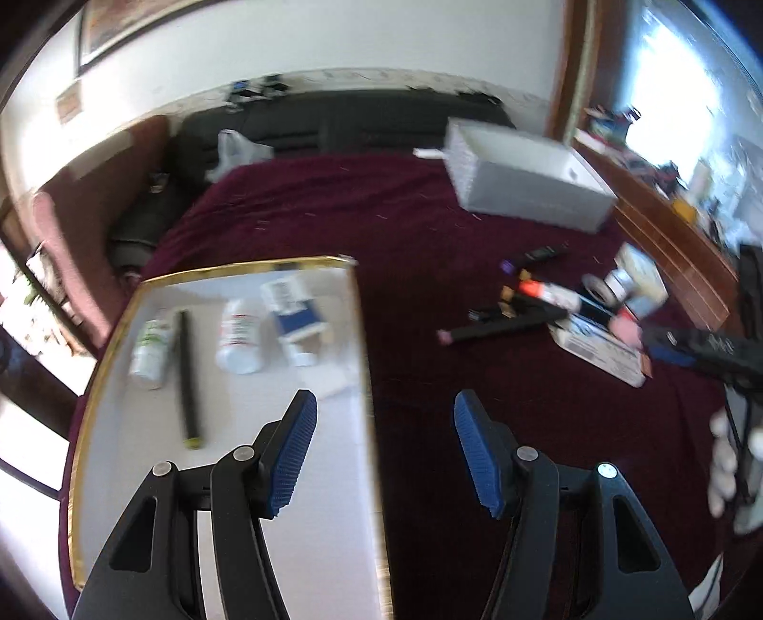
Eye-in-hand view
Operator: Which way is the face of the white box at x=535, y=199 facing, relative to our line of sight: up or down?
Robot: down
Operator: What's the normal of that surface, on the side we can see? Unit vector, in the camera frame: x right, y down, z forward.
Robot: [-0.01, 0.85, -0.53]
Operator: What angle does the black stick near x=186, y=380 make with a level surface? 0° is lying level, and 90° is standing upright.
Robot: 1 degree
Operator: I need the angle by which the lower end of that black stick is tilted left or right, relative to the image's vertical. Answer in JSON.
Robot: {"direction": "right", "degrees": 5}
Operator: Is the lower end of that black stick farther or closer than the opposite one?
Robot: closer
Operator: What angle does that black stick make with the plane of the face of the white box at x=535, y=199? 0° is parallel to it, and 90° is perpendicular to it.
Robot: 60 degrees
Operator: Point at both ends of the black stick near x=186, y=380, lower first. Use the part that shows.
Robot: x=196, y=449 and x=184, y=310
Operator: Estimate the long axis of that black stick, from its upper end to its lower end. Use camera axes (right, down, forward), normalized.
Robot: [0.46, 0.66, -0.60]
